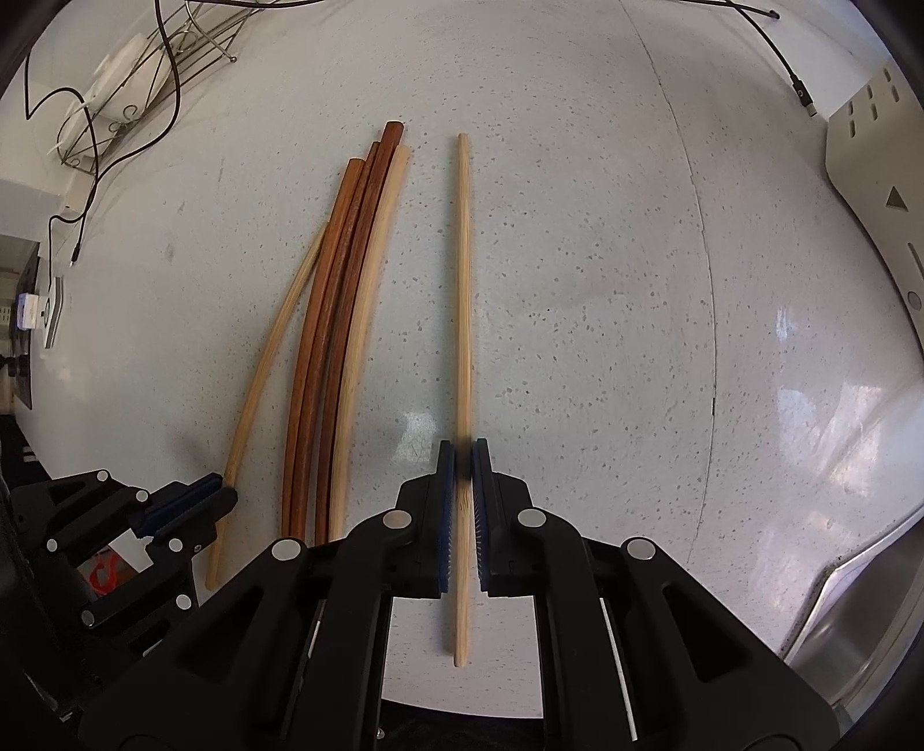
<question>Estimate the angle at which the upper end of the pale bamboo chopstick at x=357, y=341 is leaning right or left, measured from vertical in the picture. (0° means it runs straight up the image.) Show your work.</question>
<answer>Ends: upper x=403, y=145; lower x=334, y=540
Result: 10° right.</answer>
